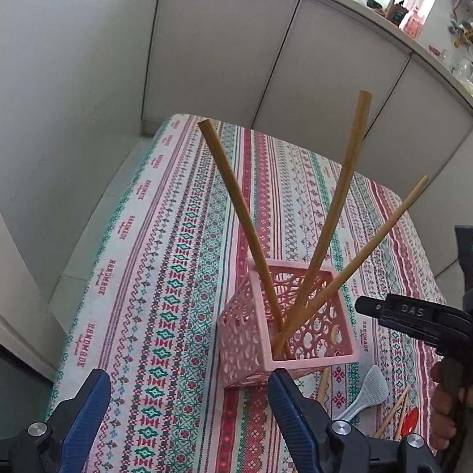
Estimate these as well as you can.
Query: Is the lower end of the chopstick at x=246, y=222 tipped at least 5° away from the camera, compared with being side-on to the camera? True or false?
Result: True
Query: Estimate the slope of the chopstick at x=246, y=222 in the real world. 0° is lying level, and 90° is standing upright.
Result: 48°
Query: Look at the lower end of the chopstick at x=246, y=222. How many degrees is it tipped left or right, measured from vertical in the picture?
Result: Right by 20°
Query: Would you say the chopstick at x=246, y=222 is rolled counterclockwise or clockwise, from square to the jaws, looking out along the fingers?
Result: Counterclockwise
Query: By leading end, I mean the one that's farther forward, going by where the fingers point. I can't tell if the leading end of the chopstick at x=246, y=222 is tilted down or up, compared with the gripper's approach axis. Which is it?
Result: Down
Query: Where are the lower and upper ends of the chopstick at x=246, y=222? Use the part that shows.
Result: x=281, y=330 and x=203, y=119
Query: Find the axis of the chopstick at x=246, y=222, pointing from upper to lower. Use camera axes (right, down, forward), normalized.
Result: x=0.32, y=0.83, z=0.45
